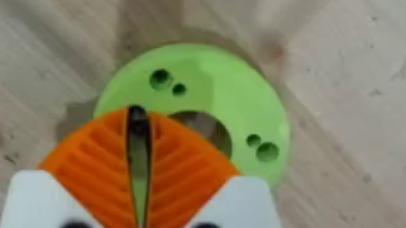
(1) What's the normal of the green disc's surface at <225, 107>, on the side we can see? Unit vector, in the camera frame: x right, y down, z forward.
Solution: (0.19, 0.29, -0.94)
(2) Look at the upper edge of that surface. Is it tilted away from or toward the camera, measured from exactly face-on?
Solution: toward
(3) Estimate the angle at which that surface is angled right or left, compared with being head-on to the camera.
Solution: 14 deg right
